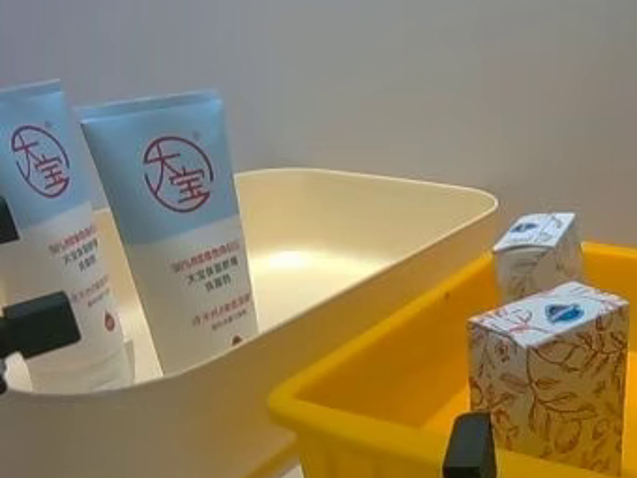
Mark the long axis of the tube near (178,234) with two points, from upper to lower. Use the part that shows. (143,96) and (212,363)
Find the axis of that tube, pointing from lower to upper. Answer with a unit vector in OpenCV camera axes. x=-0.12, y=-0.90, z=-0.42
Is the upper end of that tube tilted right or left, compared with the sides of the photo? Left.
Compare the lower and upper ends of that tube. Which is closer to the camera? Upper.
